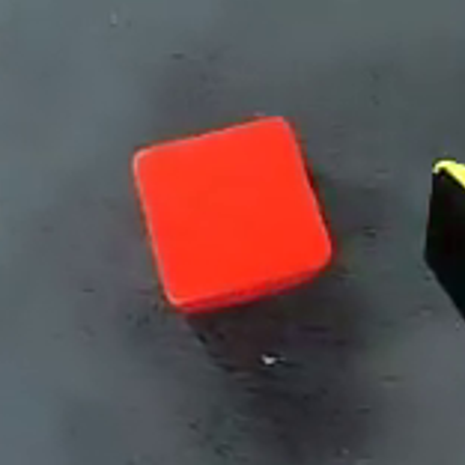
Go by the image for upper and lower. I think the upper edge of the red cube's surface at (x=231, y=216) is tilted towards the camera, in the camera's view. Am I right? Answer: No
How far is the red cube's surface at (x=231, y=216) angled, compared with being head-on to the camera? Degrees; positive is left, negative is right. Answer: 1
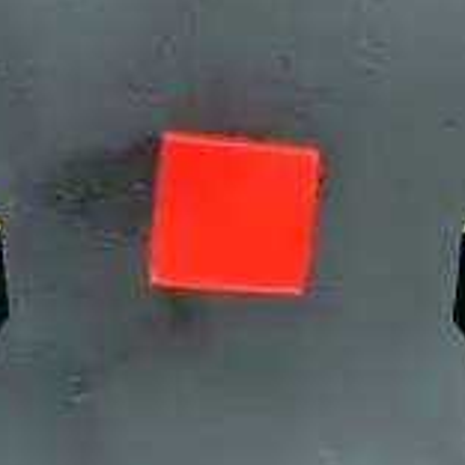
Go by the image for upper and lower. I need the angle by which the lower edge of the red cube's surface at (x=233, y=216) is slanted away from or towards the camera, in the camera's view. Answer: Away by 12°
